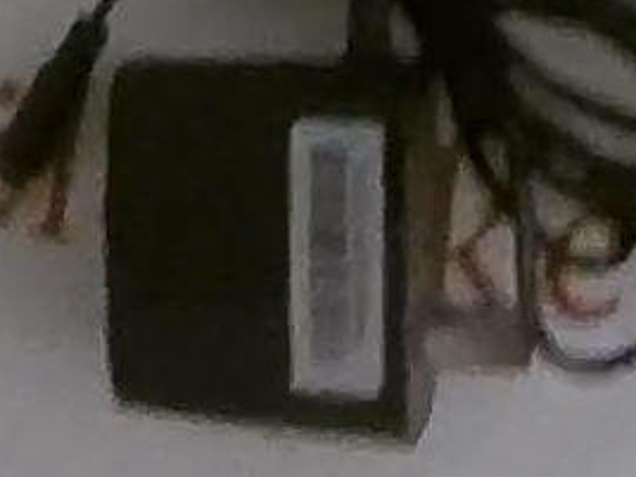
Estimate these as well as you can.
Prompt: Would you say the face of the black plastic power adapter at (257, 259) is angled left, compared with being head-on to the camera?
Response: Yes.

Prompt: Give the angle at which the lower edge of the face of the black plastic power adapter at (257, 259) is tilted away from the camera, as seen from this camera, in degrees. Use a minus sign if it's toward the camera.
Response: 12

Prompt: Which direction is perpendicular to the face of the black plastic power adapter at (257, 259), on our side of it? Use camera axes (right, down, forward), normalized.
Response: (-0.25, 0.18, -0.95)

